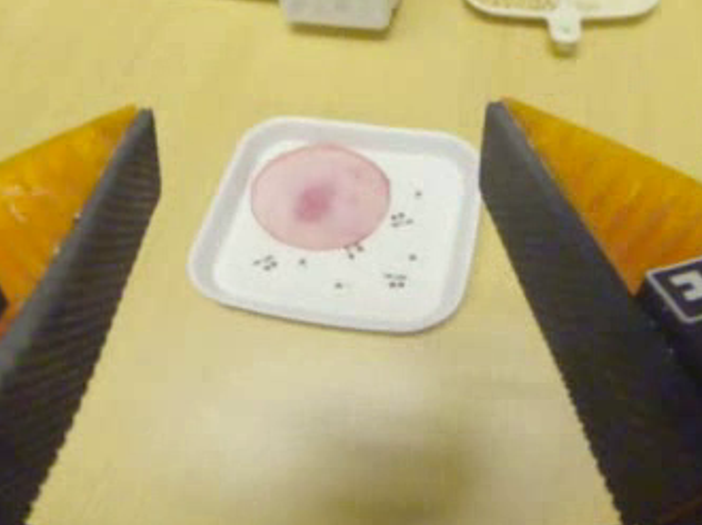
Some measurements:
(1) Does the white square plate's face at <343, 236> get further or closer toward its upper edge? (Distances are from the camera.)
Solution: Further.
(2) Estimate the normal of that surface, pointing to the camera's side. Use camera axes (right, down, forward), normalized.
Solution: x=-0.07, y=-0.35, z=-0.93
